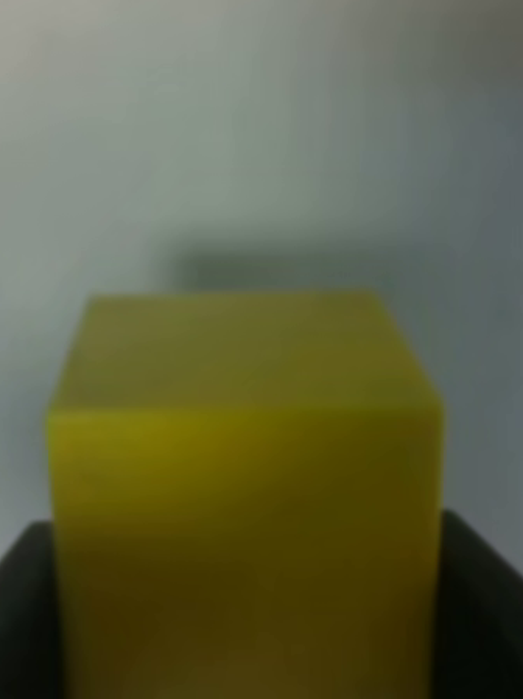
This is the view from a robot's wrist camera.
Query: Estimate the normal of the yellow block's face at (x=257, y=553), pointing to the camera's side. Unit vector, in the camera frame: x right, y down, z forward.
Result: (0.08, 0.29, -0.95)
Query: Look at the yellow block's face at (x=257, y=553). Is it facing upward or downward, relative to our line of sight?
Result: down
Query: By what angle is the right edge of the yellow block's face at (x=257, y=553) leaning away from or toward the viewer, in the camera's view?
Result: 4° away
